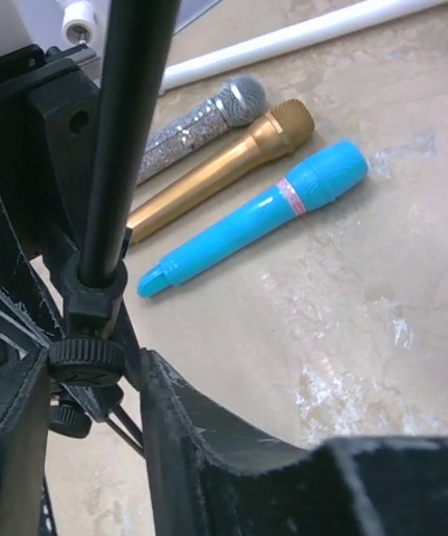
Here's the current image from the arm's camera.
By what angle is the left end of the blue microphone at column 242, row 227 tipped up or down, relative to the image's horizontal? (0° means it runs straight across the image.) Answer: down by 32 degrees
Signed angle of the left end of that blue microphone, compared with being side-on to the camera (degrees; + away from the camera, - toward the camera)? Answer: 4
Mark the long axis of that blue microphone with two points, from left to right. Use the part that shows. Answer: column 137, row 291 and column 361, row 153
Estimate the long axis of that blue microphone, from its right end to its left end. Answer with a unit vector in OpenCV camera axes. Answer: (-0.85, 0.52, 0.13)
